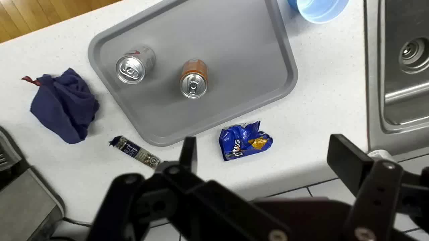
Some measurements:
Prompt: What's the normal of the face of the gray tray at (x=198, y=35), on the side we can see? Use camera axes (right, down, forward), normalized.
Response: x=0.04, y=0.46, z=-0.89

